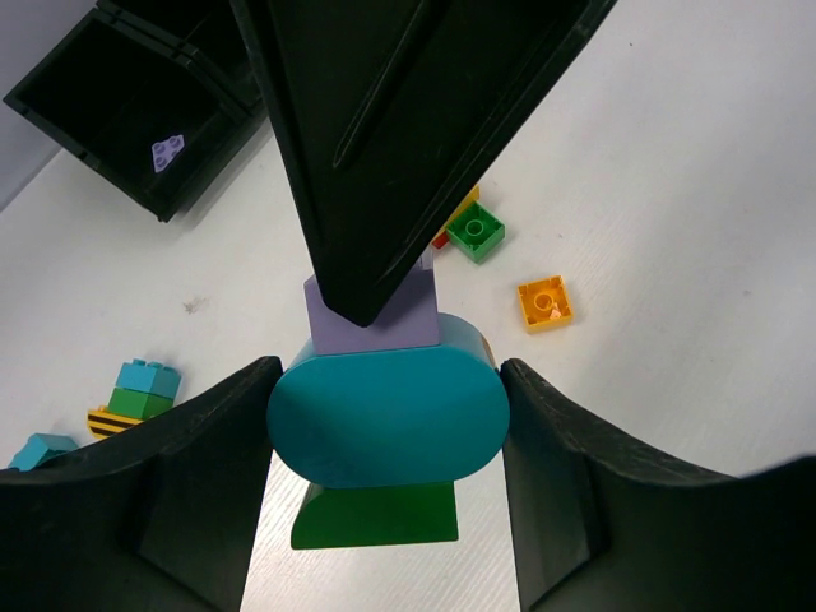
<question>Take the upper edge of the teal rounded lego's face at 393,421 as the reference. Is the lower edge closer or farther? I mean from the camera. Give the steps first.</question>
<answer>Normal (right, down, forward): [-0.02, 0.23, -0.97]
Result: Farther</answer>
